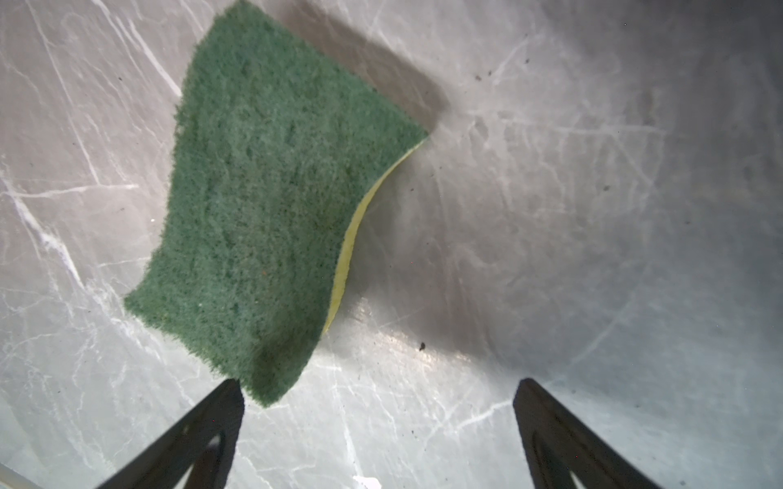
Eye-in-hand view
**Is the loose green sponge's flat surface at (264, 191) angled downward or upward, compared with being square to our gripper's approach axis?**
upward

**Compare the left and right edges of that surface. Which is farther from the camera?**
the left edge

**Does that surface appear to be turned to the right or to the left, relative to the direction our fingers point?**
to the left

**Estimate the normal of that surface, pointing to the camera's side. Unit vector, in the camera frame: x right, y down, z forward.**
x=-0.15, y=0.20, z=-0.97

